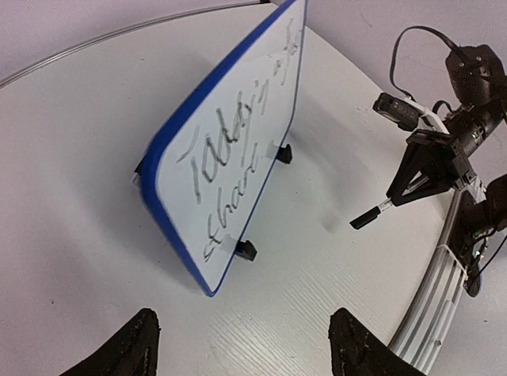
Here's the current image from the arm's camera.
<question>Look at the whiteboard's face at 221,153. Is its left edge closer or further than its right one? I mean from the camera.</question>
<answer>closer</answer>
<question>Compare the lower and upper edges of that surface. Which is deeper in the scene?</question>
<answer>the lower edge</answer>
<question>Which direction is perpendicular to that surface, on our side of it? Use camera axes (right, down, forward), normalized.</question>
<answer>x=0.94, y=0.29, z=-0.20</answer>
